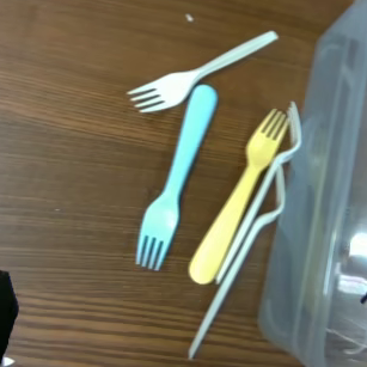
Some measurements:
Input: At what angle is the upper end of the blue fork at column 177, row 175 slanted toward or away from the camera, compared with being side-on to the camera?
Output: away from the camera by 15 degrees
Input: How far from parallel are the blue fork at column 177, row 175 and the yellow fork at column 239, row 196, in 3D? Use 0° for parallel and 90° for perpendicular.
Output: 10 degrees
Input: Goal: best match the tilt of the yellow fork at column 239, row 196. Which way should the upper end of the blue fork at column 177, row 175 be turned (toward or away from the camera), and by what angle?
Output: turn it away from the camera by 3 degrees
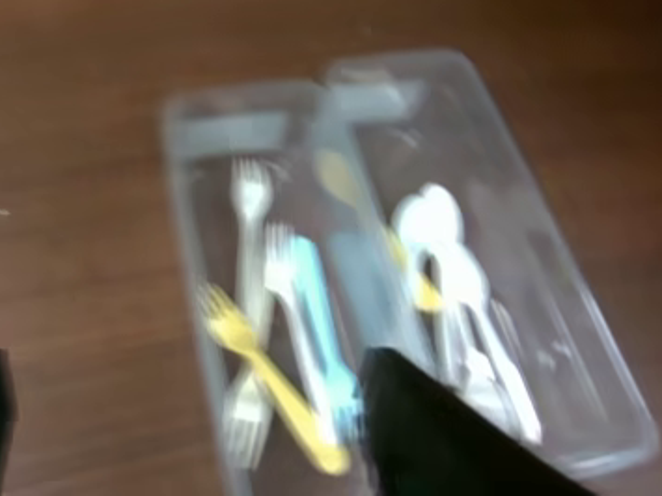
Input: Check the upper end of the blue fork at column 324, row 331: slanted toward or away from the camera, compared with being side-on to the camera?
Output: away from the camera
